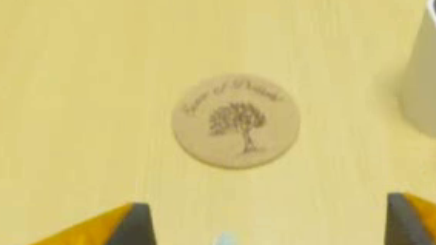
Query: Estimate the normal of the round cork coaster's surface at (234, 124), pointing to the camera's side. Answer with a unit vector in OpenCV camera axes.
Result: [-0.04, -0.61, -0.79]
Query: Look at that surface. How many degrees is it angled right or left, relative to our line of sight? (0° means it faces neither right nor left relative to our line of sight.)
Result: 1 degree left
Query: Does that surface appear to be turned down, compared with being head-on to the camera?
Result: no
